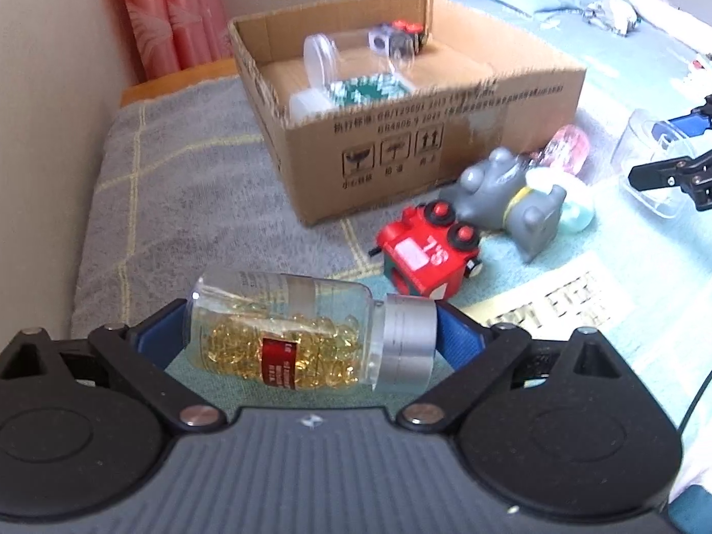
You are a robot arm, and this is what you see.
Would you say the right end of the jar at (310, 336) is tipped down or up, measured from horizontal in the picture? down
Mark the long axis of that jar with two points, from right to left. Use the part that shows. (434, 350) and (186, 312)
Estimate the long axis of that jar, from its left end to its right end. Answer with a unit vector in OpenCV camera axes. [0.99, 0.14, 0.07]
